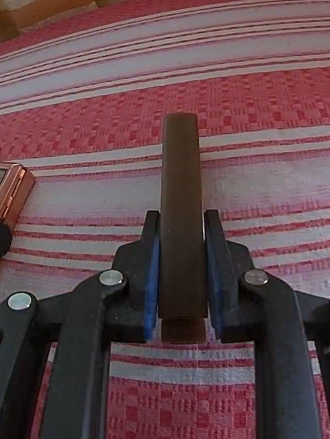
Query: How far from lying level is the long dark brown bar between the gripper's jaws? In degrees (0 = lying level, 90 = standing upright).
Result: 1 degree
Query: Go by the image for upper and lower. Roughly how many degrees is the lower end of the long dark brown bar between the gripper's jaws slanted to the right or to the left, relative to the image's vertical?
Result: 0 degrees
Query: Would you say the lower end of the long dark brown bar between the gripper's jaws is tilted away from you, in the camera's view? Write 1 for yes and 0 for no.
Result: 0
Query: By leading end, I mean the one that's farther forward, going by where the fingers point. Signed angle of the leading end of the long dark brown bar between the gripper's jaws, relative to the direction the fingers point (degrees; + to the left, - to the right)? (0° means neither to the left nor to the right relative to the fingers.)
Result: 0
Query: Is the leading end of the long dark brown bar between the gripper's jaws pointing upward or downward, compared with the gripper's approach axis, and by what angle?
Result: Up by 34 degrees
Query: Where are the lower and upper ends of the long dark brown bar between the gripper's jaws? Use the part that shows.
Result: column 182, row 343 and column 182, row 112
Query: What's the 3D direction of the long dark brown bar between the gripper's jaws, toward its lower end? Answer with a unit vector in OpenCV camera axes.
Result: (-0.03, 0.90, -0.44)
